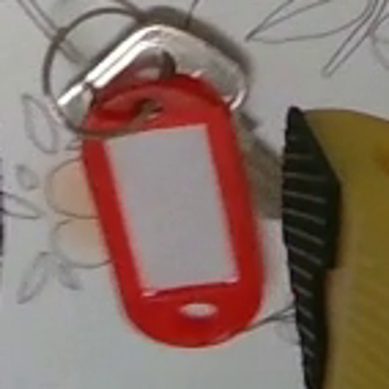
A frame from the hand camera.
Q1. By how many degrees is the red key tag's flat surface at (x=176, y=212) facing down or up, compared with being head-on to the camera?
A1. 42° down.

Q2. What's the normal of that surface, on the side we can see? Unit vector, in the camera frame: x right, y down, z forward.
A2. x=0.05, y=0.66, z=-0.75

